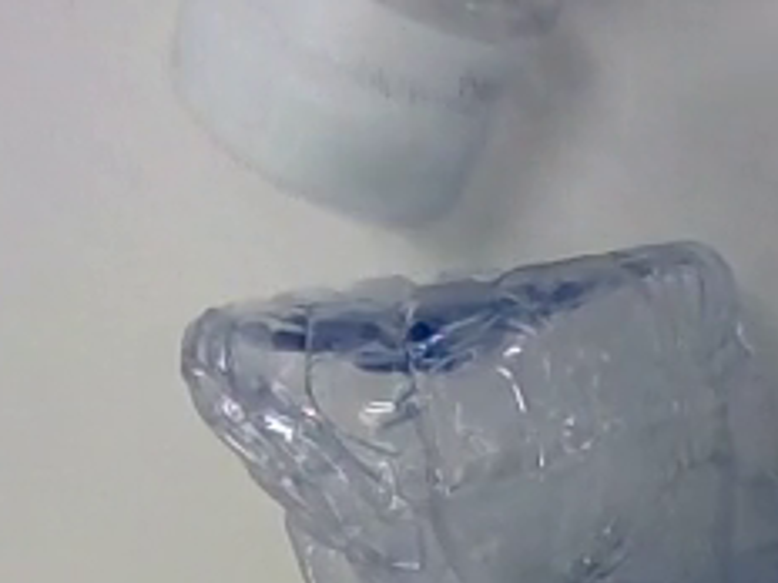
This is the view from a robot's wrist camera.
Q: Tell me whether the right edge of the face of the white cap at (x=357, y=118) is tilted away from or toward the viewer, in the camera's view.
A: toward the viewer
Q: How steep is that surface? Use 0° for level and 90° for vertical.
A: 1 degree
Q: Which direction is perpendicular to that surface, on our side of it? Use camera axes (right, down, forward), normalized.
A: x=-0.62, y=0.09, z=-0.78
